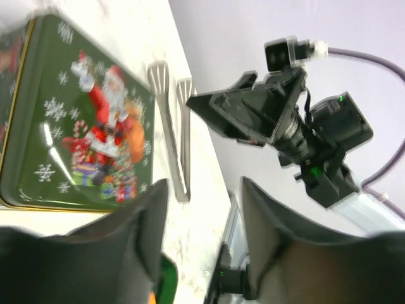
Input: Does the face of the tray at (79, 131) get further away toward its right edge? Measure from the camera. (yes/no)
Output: Yes
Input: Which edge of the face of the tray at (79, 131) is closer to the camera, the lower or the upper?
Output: The lower edge
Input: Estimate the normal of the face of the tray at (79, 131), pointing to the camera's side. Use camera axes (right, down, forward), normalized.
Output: (0.91, -0.12, -0.39)
